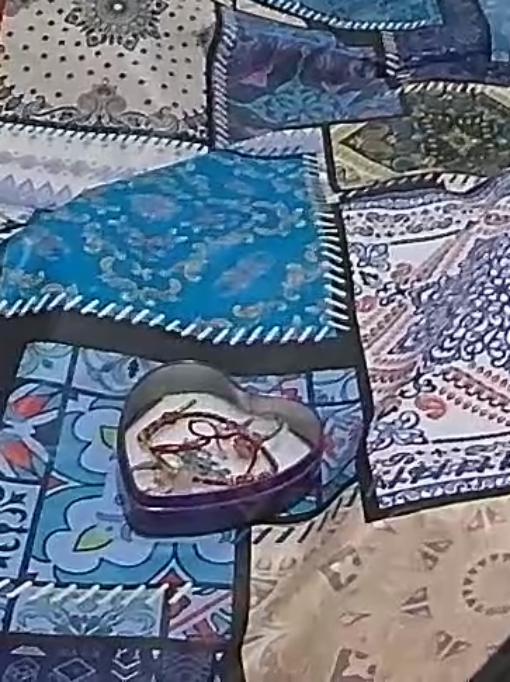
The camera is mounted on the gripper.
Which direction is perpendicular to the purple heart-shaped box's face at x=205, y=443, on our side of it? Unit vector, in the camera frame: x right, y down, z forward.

(0.00, -0.75, -0.67)

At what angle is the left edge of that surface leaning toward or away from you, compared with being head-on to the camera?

Away by 1°.

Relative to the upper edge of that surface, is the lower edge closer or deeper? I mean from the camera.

Closer.

